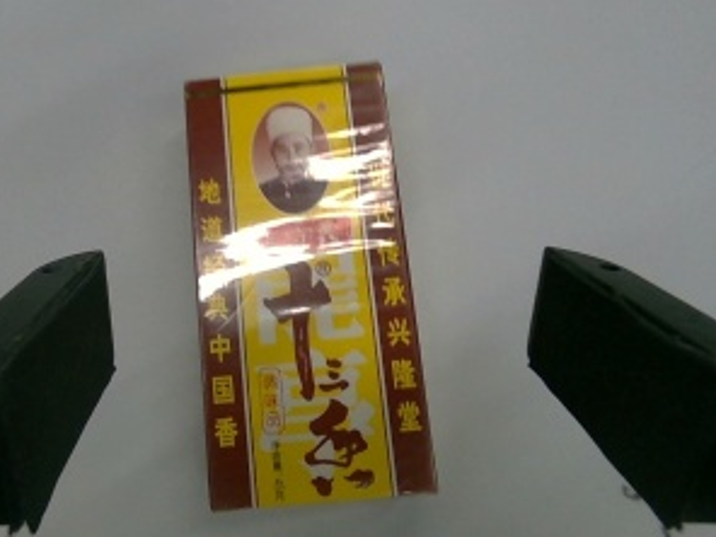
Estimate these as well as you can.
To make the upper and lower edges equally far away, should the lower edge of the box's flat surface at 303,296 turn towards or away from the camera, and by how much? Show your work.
Normal (right, down, forward): (0.14, -0.14, -0.98)
Result: turn it 5° away from the camera
